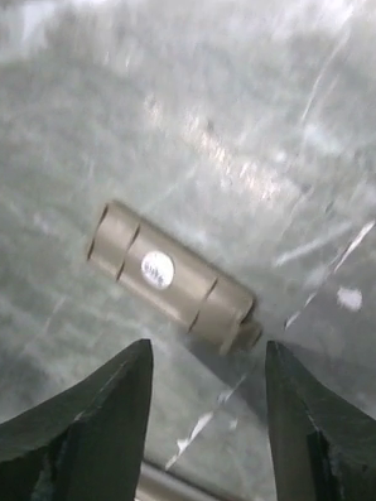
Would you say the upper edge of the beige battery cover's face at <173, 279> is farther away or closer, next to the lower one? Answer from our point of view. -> closer
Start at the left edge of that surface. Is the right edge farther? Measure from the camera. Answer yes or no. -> no
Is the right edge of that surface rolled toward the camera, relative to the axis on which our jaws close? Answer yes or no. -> yes
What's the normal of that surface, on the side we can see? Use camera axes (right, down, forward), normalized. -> x=-0.45, y=0.28, z=-0.85
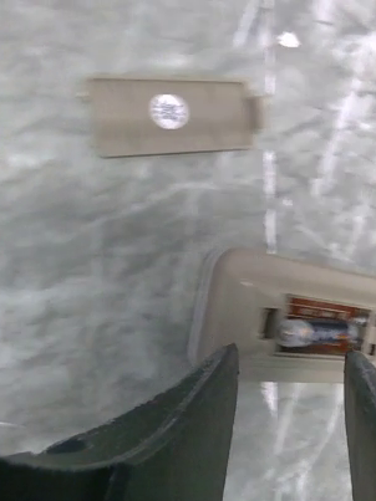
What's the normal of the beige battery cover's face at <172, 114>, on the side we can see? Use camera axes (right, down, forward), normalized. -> x=0.37, y=0.09, z=-0.92
